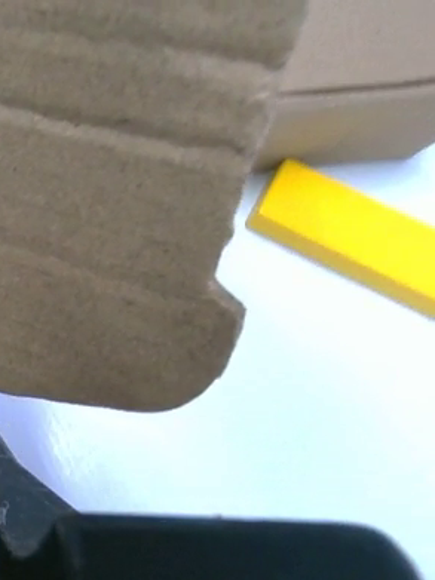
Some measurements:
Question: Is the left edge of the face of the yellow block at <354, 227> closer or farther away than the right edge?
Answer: Closer.

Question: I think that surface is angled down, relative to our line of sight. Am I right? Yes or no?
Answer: No.

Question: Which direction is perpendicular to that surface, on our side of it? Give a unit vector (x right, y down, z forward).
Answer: (0.30, -0.22, -0.93)

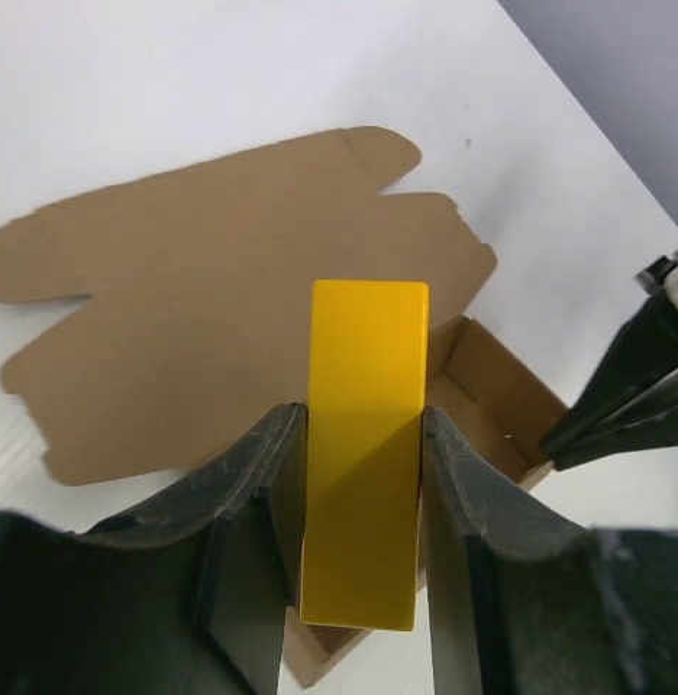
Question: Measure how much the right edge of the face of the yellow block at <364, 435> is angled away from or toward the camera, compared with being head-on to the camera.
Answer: 3° toward.

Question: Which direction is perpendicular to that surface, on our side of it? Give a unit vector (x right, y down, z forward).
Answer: (-0.09, -0.04, -1.00)

